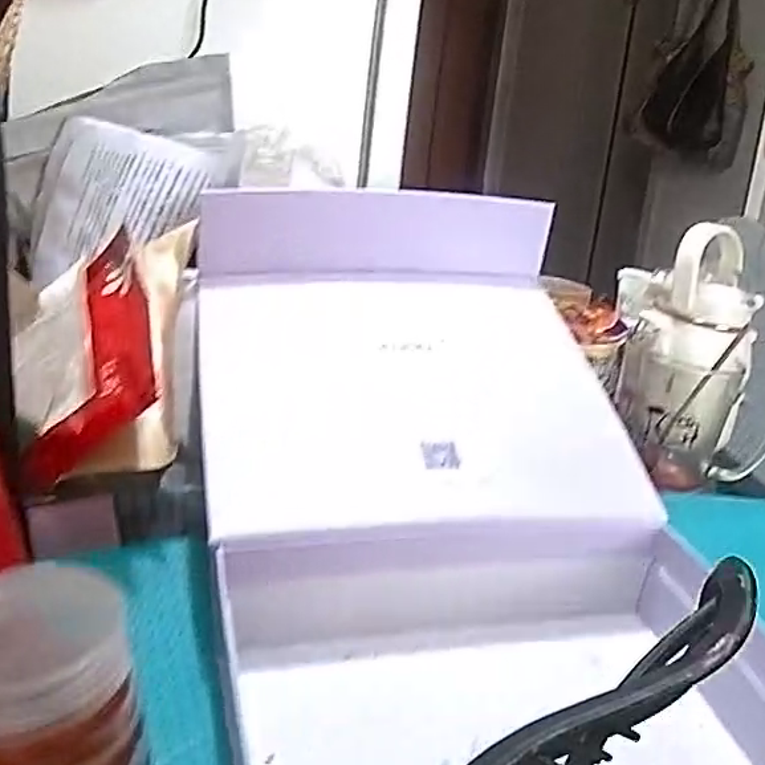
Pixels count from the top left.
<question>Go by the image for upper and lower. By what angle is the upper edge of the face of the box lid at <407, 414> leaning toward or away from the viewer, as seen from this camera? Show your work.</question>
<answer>Normal (right, down, forward): x=0.14, y=-0.78, z=-0.62
Result: Away by 50 degrees.</answer>
